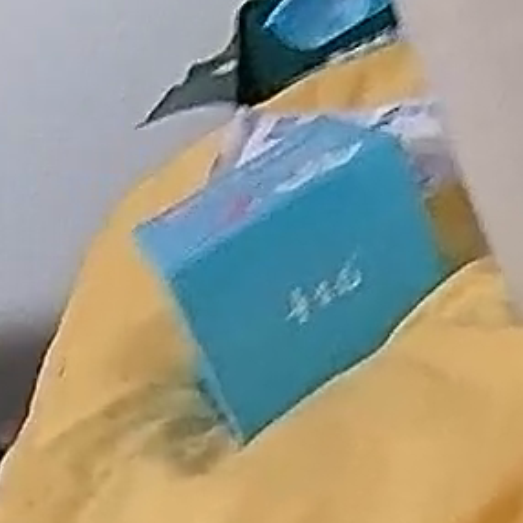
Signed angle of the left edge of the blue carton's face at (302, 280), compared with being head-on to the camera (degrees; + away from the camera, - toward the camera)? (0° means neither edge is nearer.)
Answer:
-7
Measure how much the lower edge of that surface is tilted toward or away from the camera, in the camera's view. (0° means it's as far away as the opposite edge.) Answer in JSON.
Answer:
{"direction": "away", "degrees": 5}
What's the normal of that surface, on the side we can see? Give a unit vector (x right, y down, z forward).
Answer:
x=0.09, y=0.07, z=-0.99
